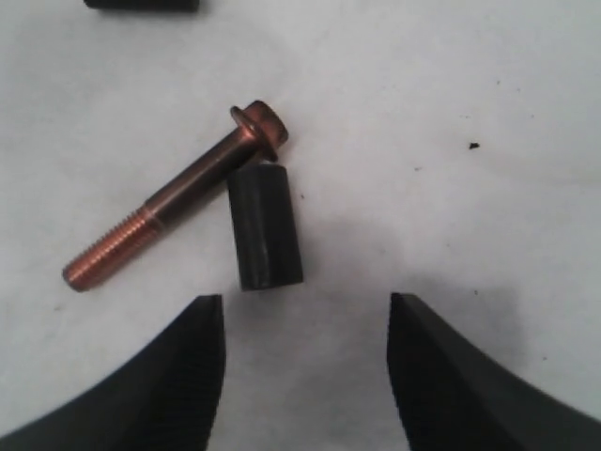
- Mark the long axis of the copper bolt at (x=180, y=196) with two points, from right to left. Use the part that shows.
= (x=276, y=115) and (x=72, y=287)
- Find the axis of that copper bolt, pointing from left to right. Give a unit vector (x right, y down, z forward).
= (0.76, -0.65, 0.00)
